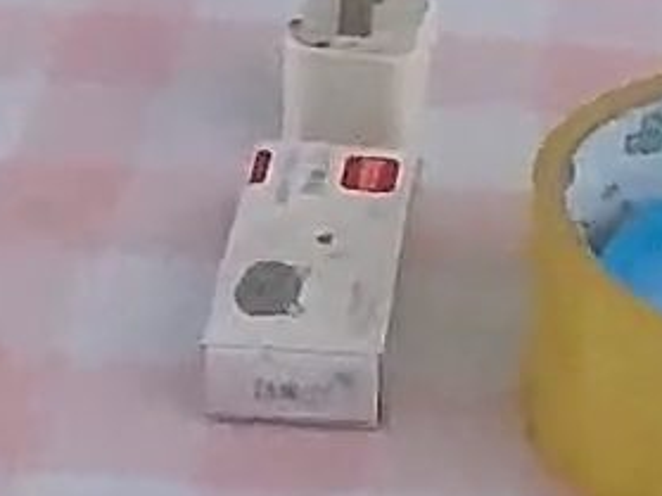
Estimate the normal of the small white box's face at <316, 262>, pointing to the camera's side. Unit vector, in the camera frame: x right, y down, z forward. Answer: [-0.01, -0.77, -0.64]
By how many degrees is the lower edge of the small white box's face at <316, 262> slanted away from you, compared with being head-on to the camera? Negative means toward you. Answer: -50
